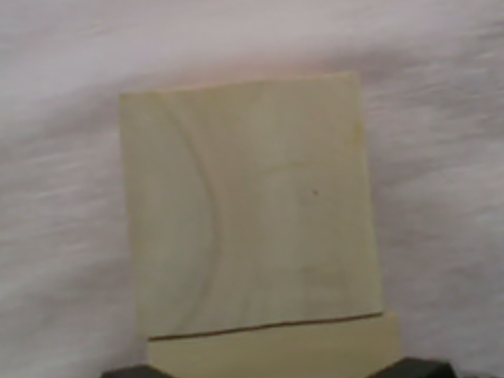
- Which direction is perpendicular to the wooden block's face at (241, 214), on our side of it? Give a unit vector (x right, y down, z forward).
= x=-0.03, y=0.02, z=-1.00
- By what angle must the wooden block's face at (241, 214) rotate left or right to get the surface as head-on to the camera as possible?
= Turn it right by 2 deg.
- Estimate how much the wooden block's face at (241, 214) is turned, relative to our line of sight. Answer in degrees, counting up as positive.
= -3
